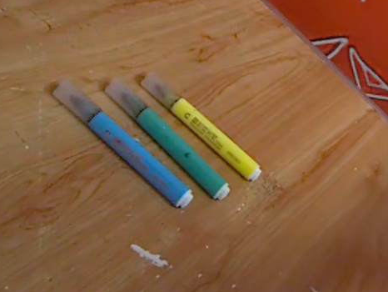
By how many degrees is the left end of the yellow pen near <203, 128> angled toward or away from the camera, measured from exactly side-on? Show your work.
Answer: Ends: left <144, 76>; right <258, 177>
Axis, right to left (right, down, forward): x=-0.72, y=-0.65, z=0.24
Result: 14° away from the camera
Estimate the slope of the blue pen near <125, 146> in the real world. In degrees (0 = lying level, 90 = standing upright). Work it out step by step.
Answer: Ends: right <188, 203>; left <58, 85>
Axis, left to right (right, down, forward): x=0.71, y=0.66, z=-0.24
Up: x=0.40, y=-0.63, z=-0.67
Result: 2°
